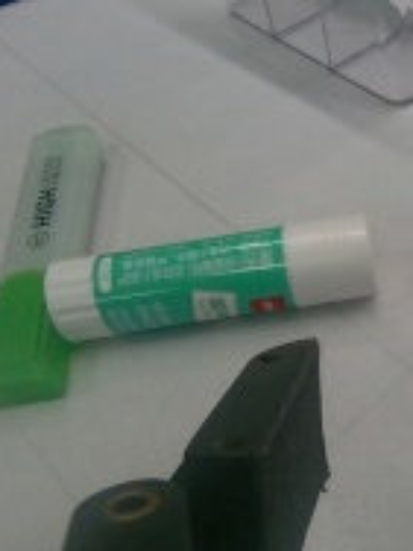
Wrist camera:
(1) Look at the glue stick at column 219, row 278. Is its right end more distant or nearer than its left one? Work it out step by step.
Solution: Ends: right column 371, row 254; left column 47, row 306
Axis, left to right (right, down, forward): x=0.96, y=-0.18, z=-0.23
Result: Nearer.
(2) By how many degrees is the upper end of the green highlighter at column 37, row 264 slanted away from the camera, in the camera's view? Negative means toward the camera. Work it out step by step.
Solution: Ends: upper column 71, row 122; lower column 4, row 407
Axis, lower to upper (right, down, forward): x=0.03, y=-0.73, z=0.68
Result: 43
